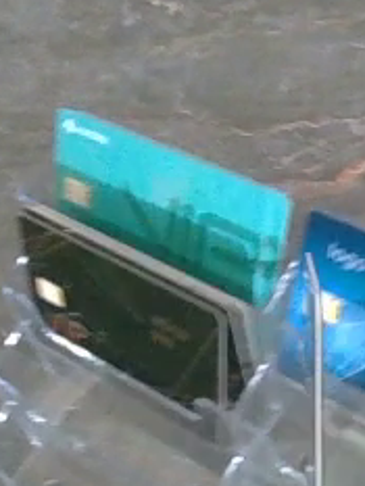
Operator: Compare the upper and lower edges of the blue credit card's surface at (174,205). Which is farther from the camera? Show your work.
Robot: Normal (right, down, forward): x=-0.65, y=0.27, z=-0.71
Result: lower
